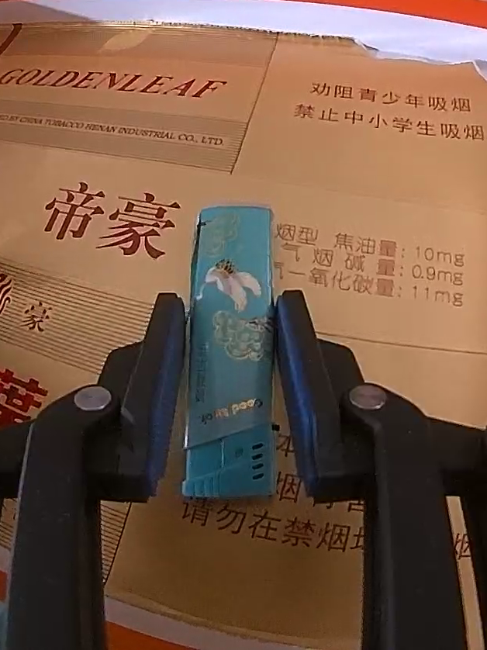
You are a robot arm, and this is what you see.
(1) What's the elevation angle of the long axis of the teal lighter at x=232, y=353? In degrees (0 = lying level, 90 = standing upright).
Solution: 6°.
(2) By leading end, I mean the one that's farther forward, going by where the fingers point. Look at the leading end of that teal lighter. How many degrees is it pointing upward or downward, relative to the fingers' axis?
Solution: 43° up.
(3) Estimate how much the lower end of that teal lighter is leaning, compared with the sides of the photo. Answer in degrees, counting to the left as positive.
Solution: 1
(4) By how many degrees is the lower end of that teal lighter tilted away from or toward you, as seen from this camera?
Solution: 13° toward.
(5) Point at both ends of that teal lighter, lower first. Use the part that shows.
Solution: x=230, y=498 and x=233, y=206
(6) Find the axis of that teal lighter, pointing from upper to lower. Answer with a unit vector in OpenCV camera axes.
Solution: x=0.00, y=0.97, z=-0.25
